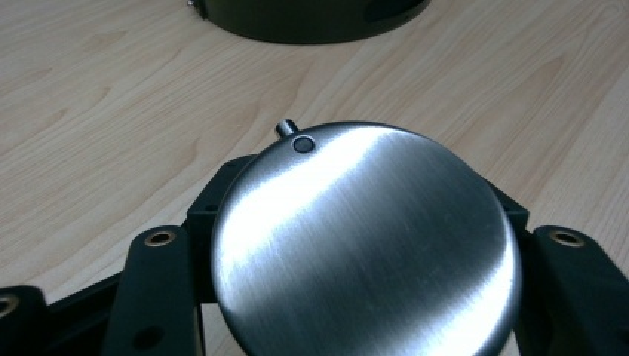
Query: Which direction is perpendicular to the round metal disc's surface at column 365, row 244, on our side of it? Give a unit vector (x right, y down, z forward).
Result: [-0.05, -0.53, -0.85]
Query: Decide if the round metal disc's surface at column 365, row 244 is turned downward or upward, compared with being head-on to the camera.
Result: upward
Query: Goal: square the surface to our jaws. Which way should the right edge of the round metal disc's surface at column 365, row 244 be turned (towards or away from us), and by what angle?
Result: turn it 3 degrees away from us
